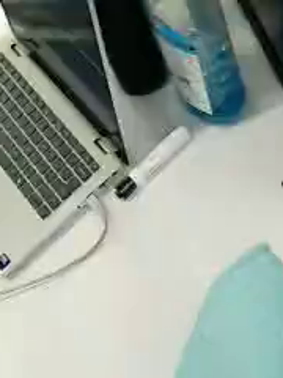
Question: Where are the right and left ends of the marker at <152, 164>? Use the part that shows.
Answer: <188, 130> and <118, 197>

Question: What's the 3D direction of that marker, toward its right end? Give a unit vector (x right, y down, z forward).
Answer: x=0.75, y=-0.66, z=0.06

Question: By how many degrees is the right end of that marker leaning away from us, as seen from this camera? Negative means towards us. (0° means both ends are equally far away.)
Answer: 7

